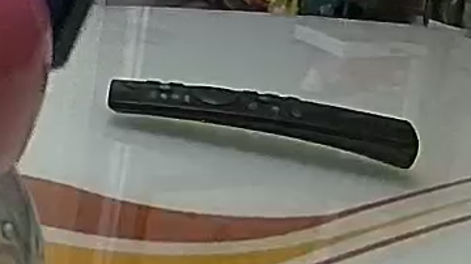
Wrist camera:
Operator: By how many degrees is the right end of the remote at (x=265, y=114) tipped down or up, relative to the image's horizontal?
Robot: 10 degrees down
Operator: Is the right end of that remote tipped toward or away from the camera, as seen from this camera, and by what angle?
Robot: 9 degrees away
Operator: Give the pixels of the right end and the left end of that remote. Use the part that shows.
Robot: (x=419, y=144) and (x=108, y=89)
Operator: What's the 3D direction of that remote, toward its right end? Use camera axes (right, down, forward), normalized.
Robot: [0.98, 0.15, 0.12]
